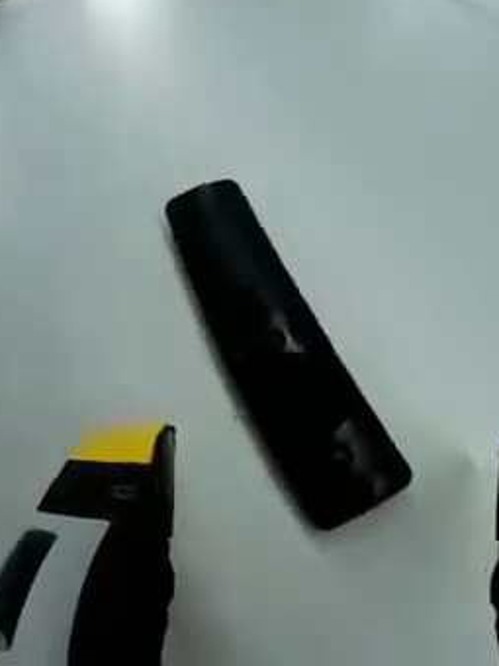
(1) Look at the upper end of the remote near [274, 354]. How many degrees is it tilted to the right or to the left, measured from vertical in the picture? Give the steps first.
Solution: Ends: upper [200, 185]; lower [361, 515]
Result: left by 26°
